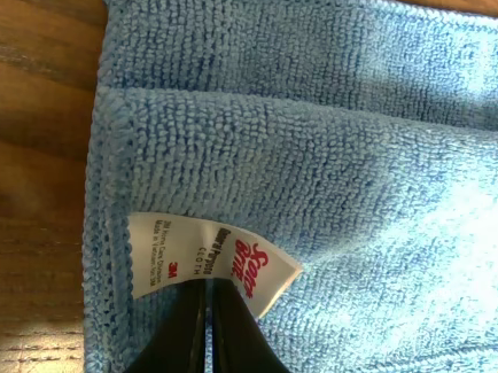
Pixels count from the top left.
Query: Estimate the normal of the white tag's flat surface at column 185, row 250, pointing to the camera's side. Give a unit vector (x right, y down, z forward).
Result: x=0.36, y=0.29, z=-0.89
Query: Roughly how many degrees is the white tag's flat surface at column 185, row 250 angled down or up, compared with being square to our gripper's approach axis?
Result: Up by 12 degrees.
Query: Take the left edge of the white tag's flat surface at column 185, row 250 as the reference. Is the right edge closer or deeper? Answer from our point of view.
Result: Deeper.
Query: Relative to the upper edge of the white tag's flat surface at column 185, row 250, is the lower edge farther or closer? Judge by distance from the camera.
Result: Farther.
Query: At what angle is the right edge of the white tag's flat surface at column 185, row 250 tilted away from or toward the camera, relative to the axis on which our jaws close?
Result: Away by 15 degrees.
